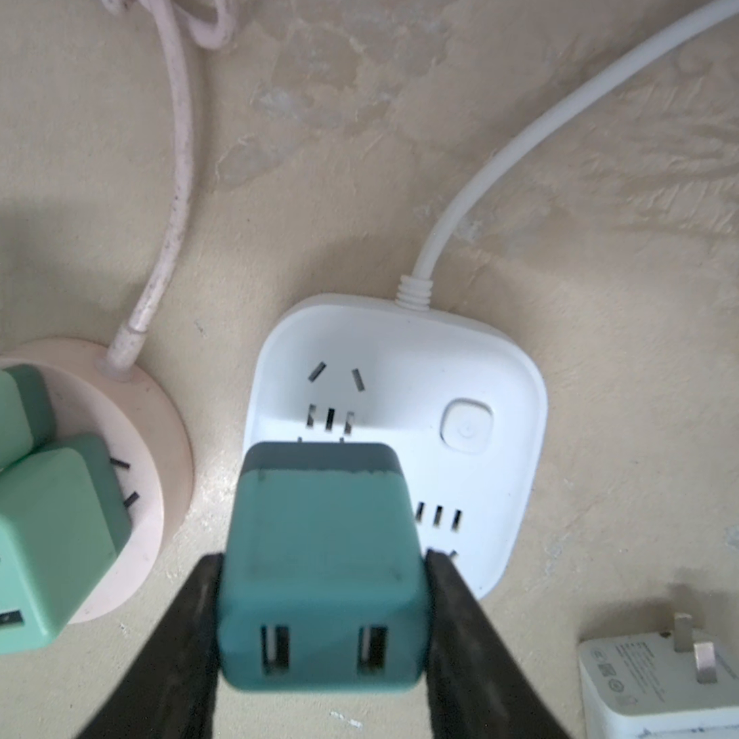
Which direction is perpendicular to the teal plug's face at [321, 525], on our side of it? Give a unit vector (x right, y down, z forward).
(0.03, -0.85, -0.53)
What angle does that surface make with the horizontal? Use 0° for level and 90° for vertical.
75 deg.
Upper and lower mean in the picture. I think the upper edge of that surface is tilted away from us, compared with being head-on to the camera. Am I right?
Yep.
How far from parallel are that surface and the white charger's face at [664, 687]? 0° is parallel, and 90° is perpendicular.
18 deg.
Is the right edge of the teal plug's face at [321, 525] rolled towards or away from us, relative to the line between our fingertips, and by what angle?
1 deg towards us.
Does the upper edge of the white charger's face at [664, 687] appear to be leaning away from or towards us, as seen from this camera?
Away from us.
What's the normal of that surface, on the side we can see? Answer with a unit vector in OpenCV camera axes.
(-0.18, -0.93, -0.32)
